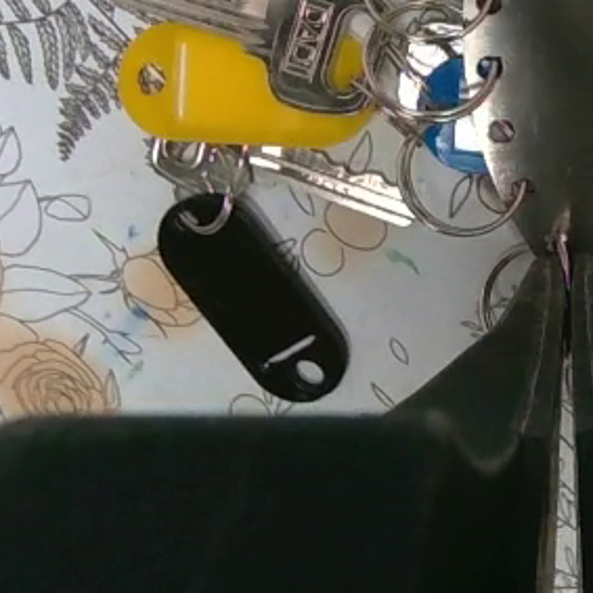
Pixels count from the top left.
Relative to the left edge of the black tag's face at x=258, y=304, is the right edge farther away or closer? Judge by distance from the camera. closer
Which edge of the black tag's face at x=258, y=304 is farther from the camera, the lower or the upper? the lower edge
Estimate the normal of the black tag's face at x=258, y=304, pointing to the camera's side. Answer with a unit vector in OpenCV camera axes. (-0.31, 0.40, -0.86)
